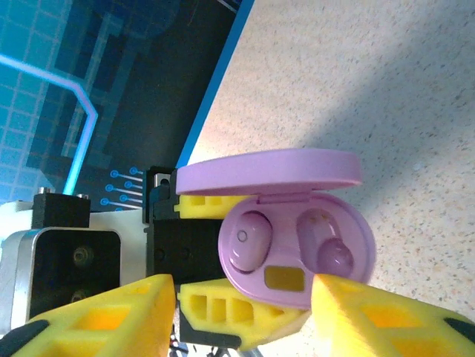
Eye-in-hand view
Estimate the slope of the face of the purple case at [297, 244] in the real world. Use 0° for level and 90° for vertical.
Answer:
22 deg
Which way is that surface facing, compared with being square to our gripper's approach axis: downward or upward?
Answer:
Up
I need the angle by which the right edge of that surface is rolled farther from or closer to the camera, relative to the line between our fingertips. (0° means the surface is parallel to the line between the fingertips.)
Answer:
31 deg closer
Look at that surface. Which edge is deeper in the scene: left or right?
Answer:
Left
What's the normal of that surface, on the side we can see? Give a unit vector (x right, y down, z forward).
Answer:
(-0.53, -0.11, -0.84)
